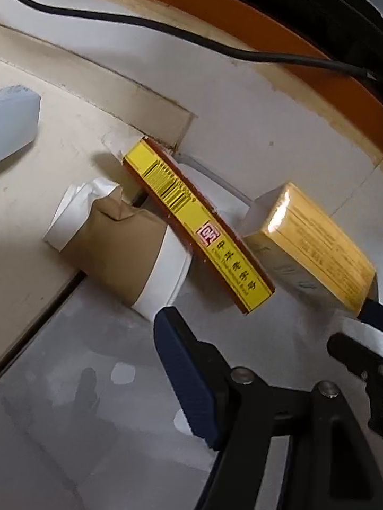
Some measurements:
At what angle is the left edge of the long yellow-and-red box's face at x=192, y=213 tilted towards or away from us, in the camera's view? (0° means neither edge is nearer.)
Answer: 7 deg away
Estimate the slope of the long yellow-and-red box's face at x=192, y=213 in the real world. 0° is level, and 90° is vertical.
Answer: 51 deg
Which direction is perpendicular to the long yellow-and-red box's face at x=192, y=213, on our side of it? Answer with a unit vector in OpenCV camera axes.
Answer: [-0.12, 0.08, -0.99]
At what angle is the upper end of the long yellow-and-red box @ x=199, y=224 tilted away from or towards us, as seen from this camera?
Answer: 4 deg away
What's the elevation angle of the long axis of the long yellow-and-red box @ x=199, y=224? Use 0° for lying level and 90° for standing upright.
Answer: 4 deg
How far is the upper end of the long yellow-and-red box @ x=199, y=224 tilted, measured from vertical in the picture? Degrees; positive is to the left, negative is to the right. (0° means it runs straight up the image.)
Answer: 40
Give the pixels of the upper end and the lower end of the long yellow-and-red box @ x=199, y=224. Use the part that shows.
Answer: x=130, y=148 and x=261, y=304
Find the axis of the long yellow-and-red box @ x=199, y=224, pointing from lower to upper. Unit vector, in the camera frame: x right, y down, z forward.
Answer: [-0.64, -0.77, 0.01]
